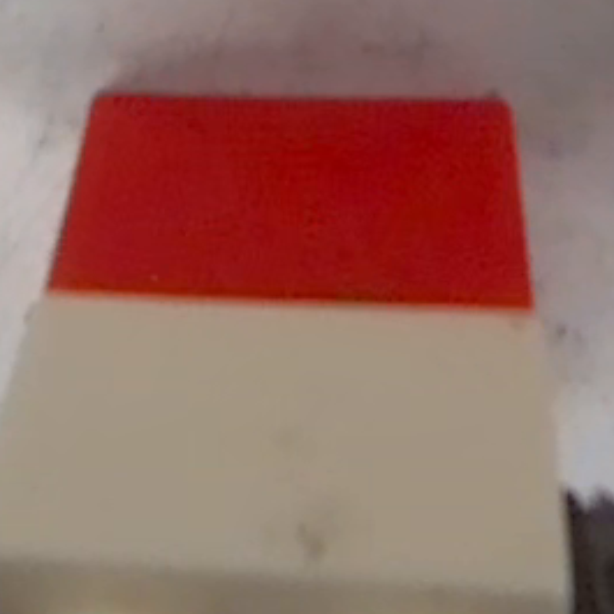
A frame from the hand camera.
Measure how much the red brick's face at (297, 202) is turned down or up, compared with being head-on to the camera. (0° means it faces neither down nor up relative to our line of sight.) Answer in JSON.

{"direction": "up", "degrees": 55}

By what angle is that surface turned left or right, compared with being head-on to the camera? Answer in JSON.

{"direction": "left", "degrees": 1}

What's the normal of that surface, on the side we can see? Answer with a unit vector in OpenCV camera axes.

[-0.01, -0.79, -0.61]

